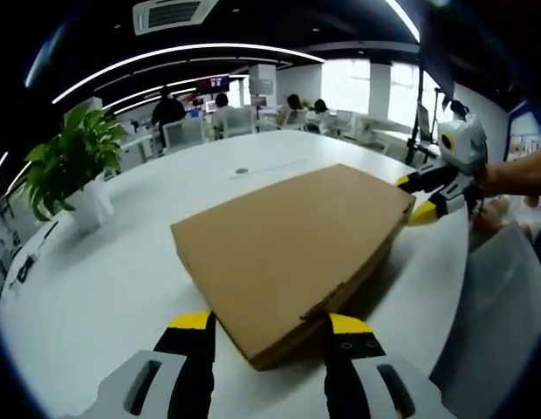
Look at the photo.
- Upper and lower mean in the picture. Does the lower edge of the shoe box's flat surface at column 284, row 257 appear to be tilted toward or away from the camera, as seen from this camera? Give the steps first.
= Normal (right, down, forward): (-0.03, -0.84, -0.54)
Result: toward
